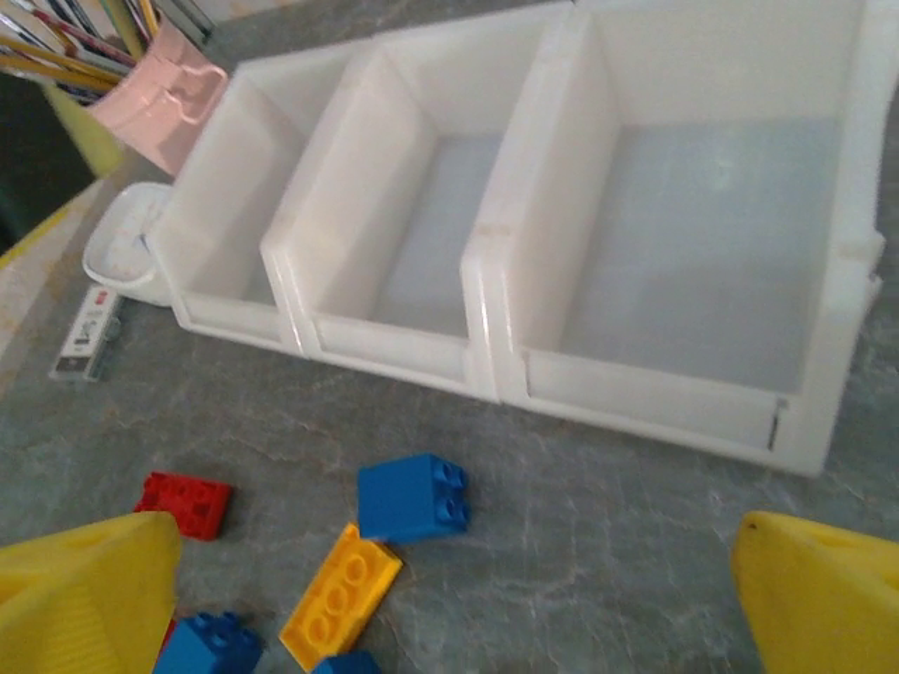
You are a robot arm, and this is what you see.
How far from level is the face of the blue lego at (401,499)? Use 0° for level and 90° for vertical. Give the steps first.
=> Normal (right, down, forward): [-0.44, -0.37, -0.82]
Up: [-0.45, -0.37, -0.81]
Result: 1 degree
